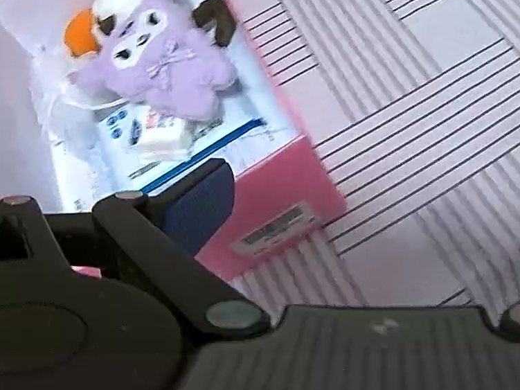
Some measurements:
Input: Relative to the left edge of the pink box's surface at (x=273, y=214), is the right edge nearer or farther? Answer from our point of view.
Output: farther
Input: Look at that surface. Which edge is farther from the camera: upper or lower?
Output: lower
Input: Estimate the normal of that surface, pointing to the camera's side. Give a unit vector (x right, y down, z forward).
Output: [0.42, 0.79, -0.45]
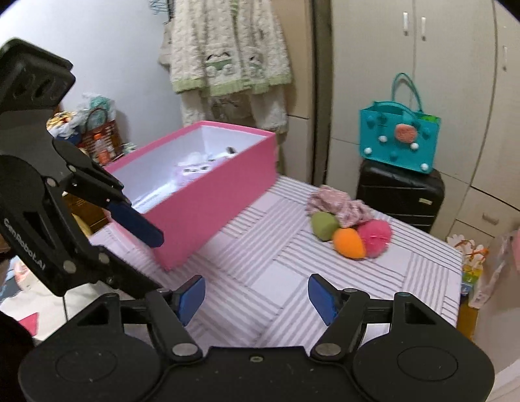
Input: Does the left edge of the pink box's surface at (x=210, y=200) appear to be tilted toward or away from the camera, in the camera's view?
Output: toward
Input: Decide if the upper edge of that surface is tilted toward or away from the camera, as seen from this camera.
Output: toward
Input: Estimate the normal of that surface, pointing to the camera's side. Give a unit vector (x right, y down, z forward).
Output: [0.81, 0.32, -0.49]
